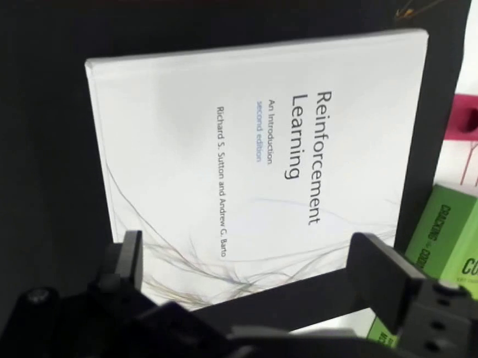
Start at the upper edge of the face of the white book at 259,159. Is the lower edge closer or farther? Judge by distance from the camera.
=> Farther
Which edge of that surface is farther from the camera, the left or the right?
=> Right
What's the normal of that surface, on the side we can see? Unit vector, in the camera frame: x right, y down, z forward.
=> (0.47, 0.30, -0.83)
